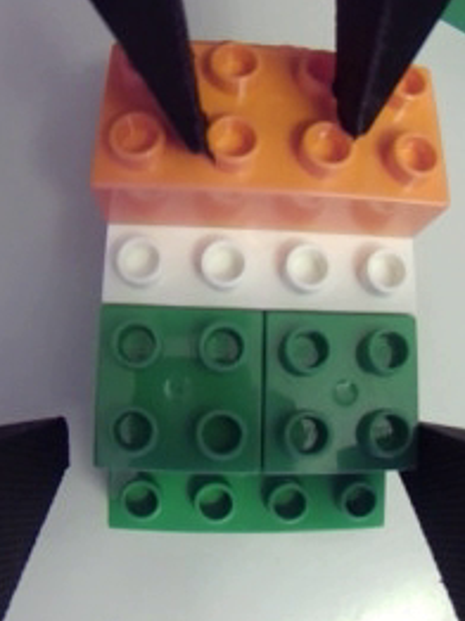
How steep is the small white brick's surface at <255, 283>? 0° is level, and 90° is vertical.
4 deg
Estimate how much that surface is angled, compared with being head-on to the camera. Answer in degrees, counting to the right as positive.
6
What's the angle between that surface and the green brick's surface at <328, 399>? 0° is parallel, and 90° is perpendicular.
4 deg
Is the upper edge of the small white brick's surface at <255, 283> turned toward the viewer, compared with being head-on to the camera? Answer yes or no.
no
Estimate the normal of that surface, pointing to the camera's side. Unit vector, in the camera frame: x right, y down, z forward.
[0.06, -0.11, -0.99]
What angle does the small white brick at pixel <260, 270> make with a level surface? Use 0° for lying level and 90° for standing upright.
1 deg
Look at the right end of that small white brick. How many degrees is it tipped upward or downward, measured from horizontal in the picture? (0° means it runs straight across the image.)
3 deg downward
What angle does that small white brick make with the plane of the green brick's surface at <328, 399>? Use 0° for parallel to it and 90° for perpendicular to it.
4 deg
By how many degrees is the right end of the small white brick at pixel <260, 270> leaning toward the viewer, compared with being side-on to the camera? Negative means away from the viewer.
-6
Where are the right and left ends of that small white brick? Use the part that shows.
<417, 279> and <103, 263>
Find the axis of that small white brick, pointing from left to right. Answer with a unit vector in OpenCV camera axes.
[1.00, 0.04, 0.05]
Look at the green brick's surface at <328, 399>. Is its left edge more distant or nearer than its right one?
nearer
